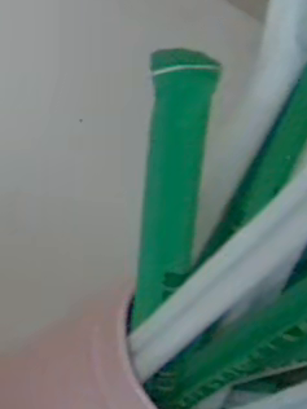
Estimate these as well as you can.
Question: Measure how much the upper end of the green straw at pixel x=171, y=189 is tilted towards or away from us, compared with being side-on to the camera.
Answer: towards us by 36°

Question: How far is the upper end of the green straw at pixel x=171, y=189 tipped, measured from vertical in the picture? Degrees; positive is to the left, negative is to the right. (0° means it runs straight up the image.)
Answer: -8

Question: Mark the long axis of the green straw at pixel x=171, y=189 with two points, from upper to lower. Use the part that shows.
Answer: x=191, y=48 and x=152, y=328

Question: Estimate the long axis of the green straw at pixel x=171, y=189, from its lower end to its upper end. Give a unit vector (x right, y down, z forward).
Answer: x=0.07, y=-0.80, z=-0.59

